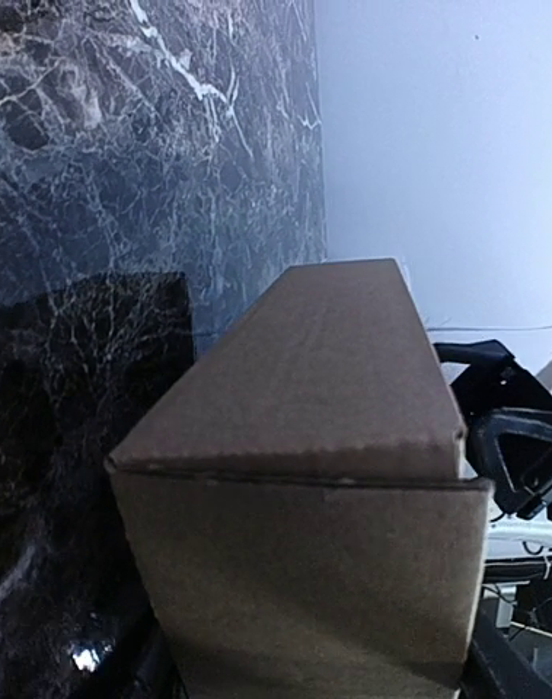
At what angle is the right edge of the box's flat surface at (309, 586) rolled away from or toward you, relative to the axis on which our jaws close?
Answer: 4° toward
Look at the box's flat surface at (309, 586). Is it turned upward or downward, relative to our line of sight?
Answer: Down
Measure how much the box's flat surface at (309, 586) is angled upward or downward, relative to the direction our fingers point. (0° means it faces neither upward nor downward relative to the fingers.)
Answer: 6° up
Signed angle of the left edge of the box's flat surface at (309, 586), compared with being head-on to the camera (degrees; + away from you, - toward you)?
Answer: 6
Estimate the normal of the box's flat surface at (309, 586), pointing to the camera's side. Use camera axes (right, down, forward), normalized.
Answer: (-0.14, 0.31, -0.94)
